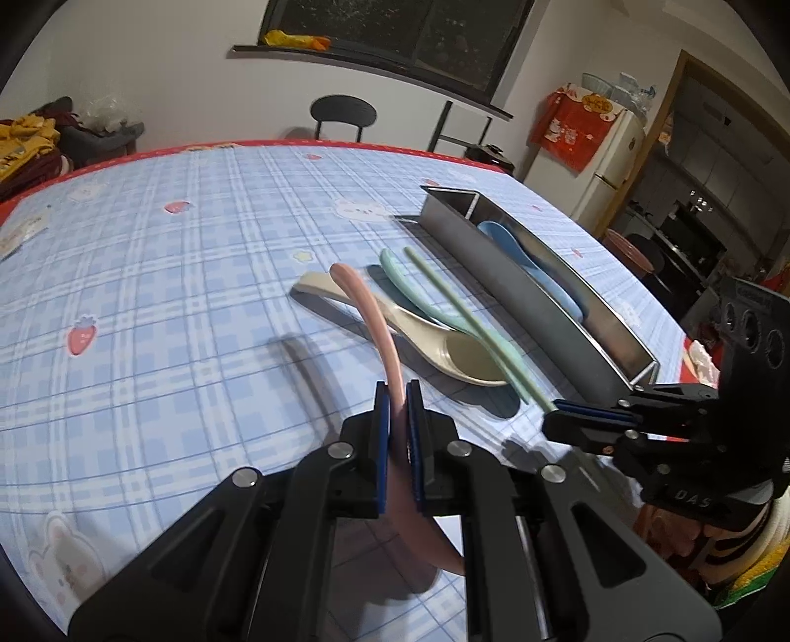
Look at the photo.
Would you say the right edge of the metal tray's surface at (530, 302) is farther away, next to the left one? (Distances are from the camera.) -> No.
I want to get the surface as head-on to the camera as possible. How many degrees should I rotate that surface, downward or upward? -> Turn it up by 20 degrees.
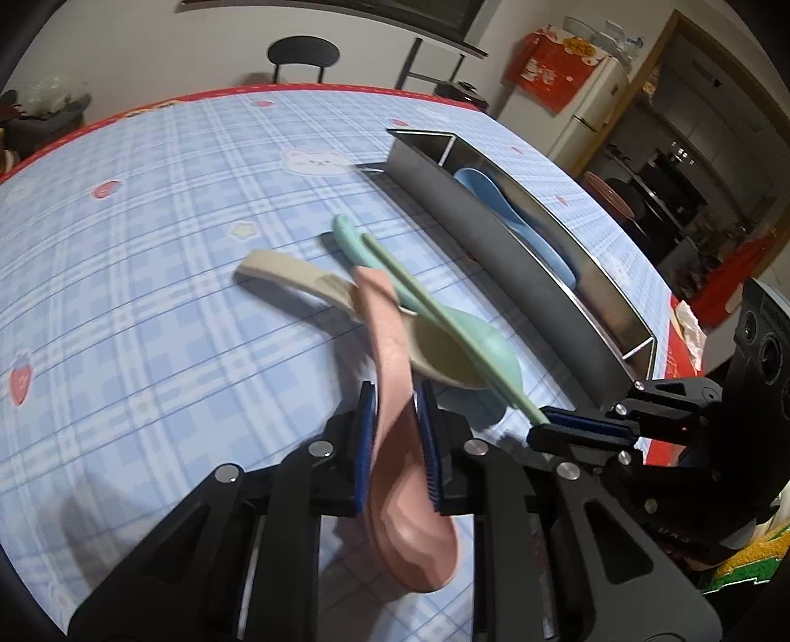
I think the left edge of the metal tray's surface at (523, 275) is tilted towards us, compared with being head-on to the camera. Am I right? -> No.
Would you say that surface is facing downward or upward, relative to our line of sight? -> Down.
